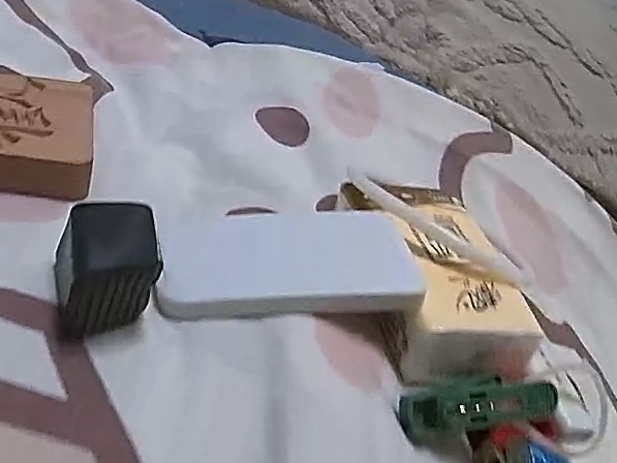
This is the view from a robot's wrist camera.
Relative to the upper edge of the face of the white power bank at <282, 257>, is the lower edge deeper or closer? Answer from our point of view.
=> Closer.
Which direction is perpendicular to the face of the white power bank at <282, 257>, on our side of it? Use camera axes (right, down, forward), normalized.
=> x=0.11, y=-0.79, z=-0.60
